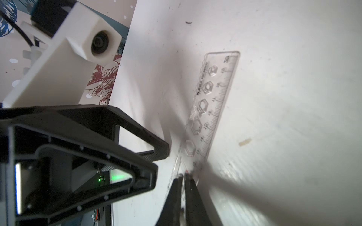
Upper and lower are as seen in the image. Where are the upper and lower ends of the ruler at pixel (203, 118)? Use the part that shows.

(223, 48) and (183, 188)

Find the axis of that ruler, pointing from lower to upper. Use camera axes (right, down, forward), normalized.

(0.26, -0.95, -0.15)

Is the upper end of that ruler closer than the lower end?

Yes.

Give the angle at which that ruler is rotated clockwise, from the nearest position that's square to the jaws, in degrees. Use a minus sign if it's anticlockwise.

15

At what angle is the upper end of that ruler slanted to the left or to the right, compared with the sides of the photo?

16 deg to the right.

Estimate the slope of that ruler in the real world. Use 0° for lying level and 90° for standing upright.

1 deg.

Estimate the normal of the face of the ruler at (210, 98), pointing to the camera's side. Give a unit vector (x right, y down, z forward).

(-0.79, -0.10, -0.60)

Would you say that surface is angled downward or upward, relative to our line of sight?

Upward.

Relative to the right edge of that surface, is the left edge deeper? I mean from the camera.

Yes.

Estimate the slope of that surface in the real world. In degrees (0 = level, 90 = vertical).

1 deg.

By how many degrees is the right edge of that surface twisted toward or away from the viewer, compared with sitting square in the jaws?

52 deg toward the viewer.

